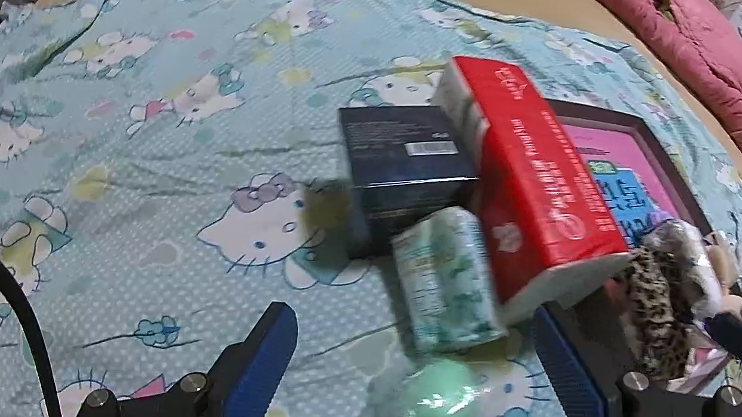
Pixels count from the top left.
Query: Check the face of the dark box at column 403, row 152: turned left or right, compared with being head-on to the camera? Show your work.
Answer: Normal (right, down, forward): [0.09, -0.60, -0.79]
Result: right
